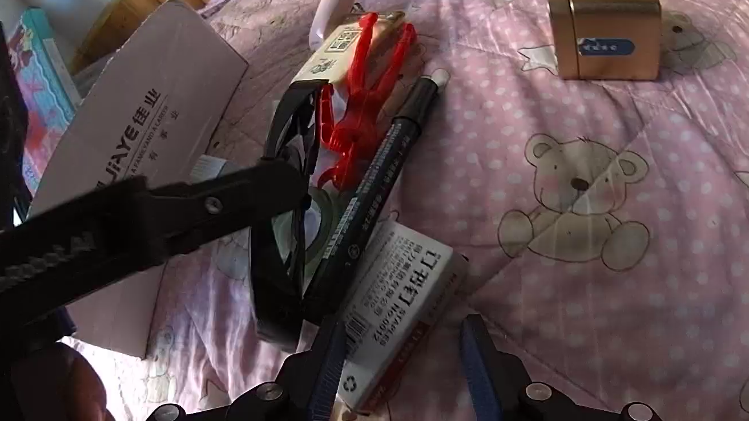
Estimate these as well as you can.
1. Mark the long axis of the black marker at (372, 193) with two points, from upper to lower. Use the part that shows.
(438, 67) and (310, 321)
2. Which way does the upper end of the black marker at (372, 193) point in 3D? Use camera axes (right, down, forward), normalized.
(0.41, -0.84, 0.37)
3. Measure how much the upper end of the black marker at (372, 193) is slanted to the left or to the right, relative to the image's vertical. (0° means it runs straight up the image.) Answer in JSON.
{"direction": "right", "degrees": 27}
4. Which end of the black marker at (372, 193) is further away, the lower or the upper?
The upper end.
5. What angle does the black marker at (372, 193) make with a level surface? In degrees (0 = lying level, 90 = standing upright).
6 deg.
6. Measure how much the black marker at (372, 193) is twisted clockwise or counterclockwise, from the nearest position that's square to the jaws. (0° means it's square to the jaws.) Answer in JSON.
{"direction": "CW", "degrees": 27}
